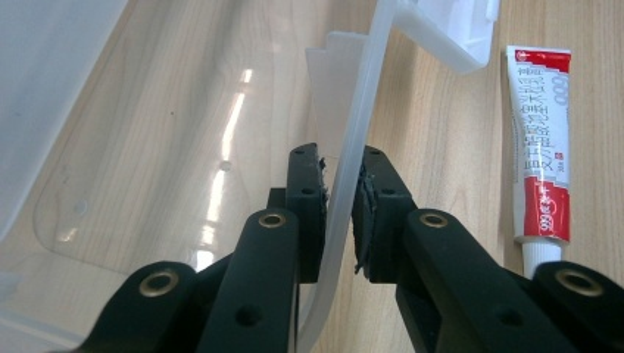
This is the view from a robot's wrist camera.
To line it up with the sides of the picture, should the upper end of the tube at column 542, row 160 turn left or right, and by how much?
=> Turn it right by 1°
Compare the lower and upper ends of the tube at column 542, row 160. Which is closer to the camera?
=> Lower
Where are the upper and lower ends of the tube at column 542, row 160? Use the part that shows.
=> column 539, row 39 and column 545, row 279
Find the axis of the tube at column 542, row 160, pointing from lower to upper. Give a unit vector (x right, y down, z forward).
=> (0.23, -0.91, 0.34)
